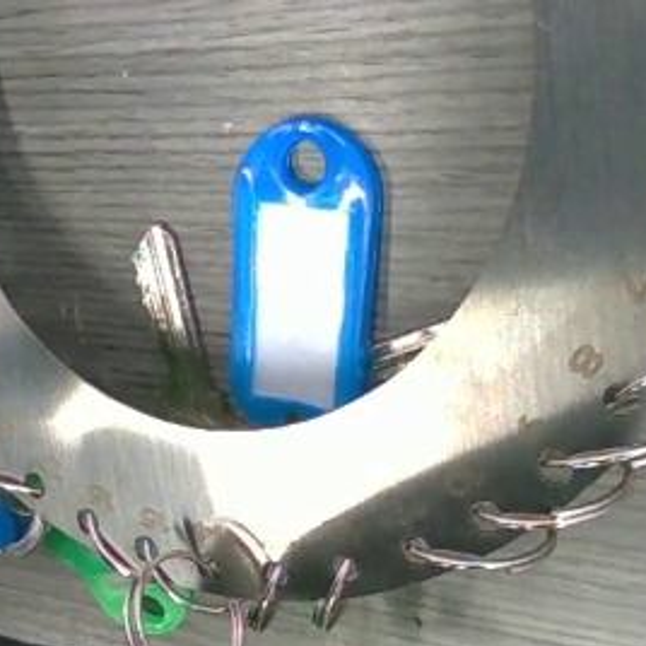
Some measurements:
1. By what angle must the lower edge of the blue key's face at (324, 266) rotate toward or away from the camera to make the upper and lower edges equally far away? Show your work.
Normal (right, down, forward): (-0.35, 0.28, -0.89)
Result: turn it 14 degrees toward the camera
